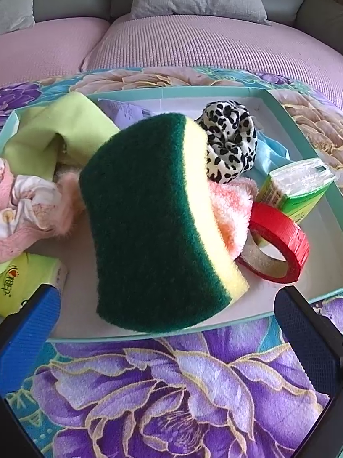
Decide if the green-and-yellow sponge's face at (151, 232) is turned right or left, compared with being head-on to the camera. Left.
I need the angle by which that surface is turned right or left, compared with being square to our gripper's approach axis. 36 degrees left.
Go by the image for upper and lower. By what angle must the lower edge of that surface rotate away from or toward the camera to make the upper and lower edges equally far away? Turn it 1 degree toward the camera.
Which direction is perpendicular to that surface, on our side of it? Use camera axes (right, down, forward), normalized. x=-0.54, y=0.00, z=-0.84
